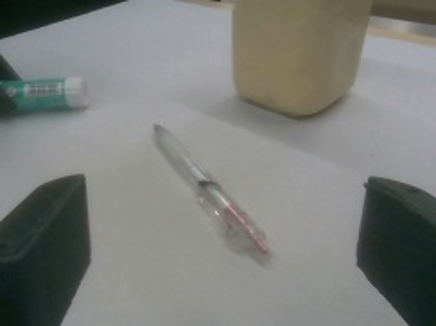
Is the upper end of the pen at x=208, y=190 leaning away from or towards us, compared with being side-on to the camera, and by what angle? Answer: 44 degrees away
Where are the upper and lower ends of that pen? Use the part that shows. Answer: x=154, y=127 and x=263, y=255
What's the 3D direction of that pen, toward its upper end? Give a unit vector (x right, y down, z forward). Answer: x=-0.50, y=-0.53, z=0.69
